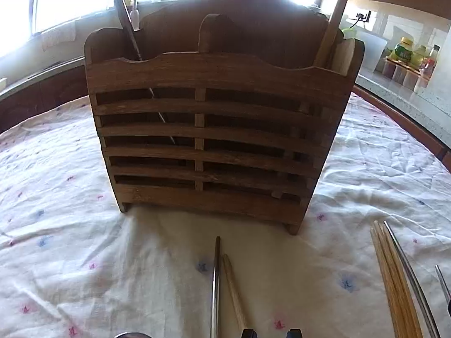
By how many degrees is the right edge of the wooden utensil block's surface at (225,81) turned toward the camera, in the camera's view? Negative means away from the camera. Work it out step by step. Normal (right, down, forward): [-0.18, 0.53, -0.83]
Result: 11
